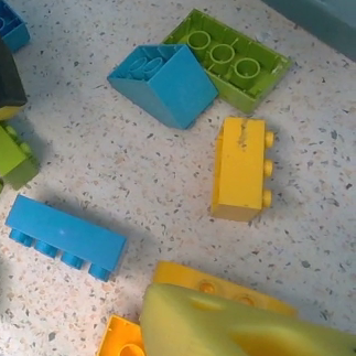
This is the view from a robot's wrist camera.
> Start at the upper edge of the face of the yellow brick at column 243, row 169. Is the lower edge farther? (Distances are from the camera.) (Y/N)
N
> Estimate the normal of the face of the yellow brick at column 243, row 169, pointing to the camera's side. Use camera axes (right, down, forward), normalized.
(0.04, -0.29, -0.96)
